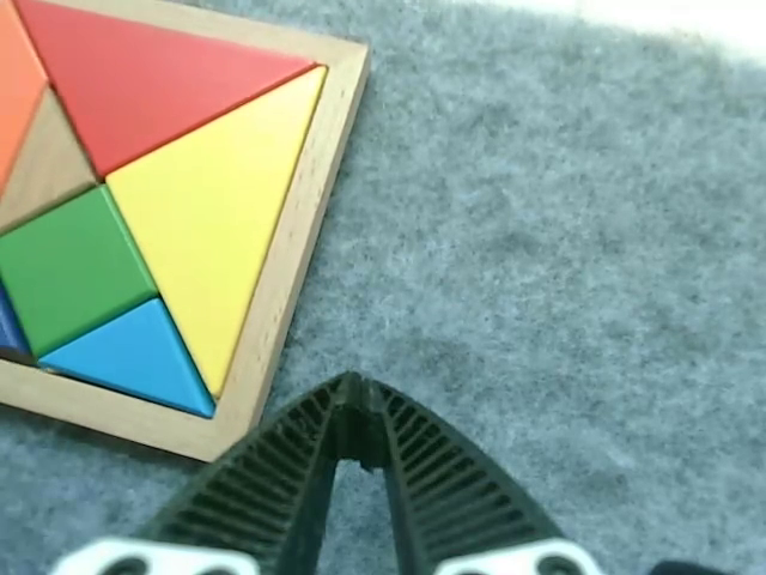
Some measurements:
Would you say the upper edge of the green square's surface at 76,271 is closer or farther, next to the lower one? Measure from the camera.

Farther.

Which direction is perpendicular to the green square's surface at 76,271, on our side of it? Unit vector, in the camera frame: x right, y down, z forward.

(-0.03, -0.20, -0.98)

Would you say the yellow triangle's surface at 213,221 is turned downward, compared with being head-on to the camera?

No.

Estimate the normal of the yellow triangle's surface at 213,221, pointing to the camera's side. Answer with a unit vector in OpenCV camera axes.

(-0.01, -0.21, -0.98)

